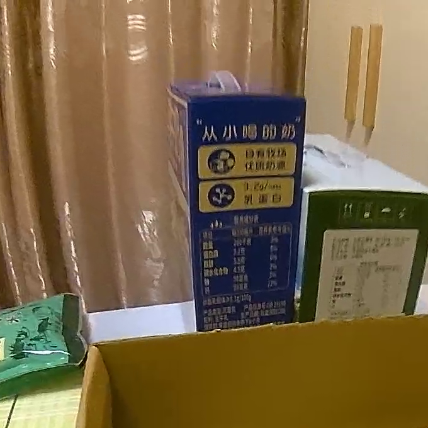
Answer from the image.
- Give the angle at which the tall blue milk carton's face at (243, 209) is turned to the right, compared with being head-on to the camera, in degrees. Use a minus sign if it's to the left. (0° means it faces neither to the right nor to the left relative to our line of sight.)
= 14
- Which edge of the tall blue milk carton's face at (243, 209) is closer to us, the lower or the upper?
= The upper edge
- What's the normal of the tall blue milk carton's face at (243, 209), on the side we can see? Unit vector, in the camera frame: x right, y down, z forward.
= x=0.17, y=0.32, z=-0.93
